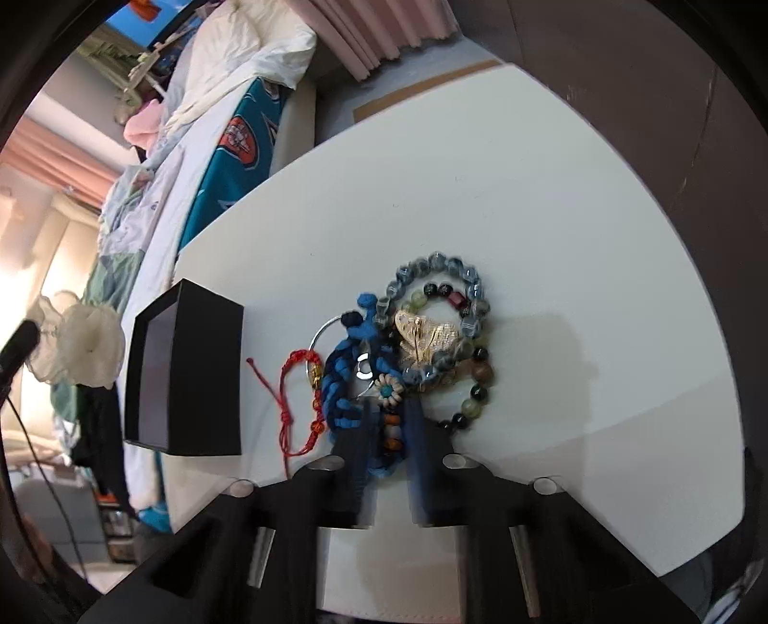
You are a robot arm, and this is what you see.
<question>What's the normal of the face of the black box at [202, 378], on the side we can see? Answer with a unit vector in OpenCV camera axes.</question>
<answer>[0.91, -0.25, -0.34]</answer>
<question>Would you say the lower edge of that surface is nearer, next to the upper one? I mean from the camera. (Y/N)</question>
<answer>Y</answer>
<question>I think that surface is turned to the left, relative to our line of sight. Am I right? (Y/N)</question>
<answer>N</answer>
